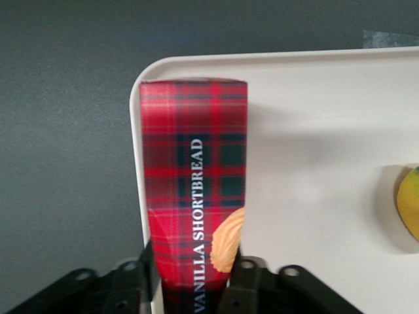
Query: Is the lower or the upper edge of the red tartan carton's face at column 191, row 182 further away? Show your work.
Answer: Normal (right, down, forward): (0.12, 0.17, -0.98)
Result: lower
